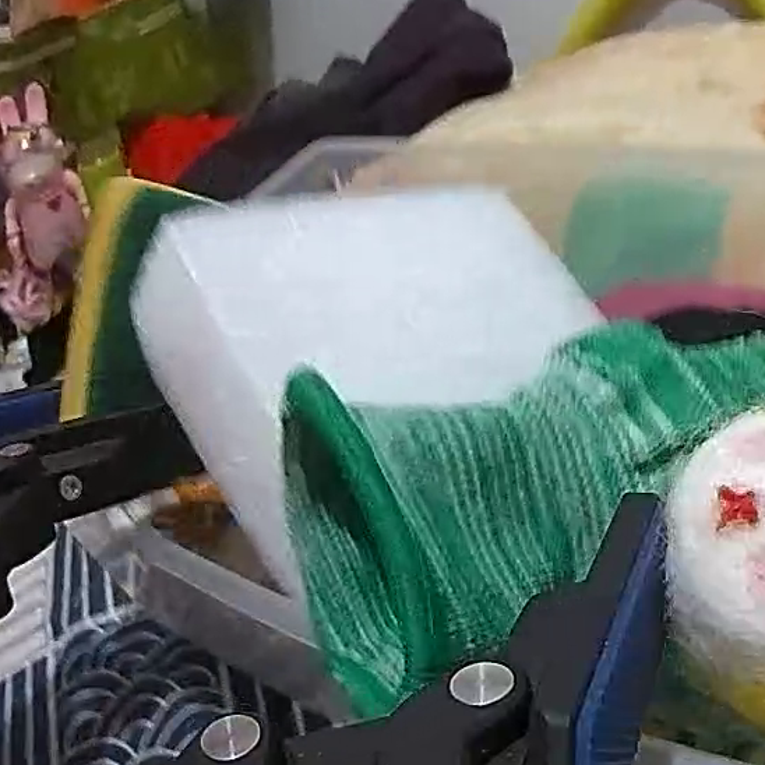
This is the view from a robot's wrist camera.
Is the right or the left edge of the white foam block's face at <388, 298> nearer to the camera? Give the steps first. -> Normal (right, down, forward): (0.34, -0.60, -0.73)
Result: left
